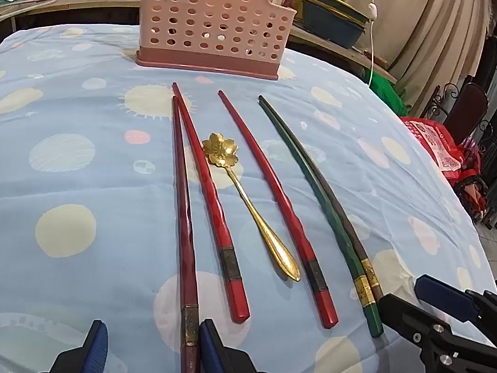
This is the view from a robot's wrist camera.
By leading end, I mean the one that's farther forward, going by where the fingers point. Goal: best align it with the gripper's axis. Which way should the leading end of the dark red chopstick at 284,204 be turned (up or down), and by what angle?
Turn it 43° down

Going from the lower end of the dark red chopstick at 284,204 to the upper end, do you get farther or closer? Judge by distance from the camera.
Farther

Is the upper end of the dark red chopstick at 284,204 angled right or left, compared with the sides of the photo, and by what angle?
26° left

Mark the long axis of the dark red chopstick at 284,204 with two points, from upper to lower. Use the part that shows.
218,90 and 332,327

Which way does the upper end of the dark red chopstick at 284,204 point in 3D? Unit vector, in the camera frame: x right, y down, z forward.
(-0.32, -0.71, 0.63)

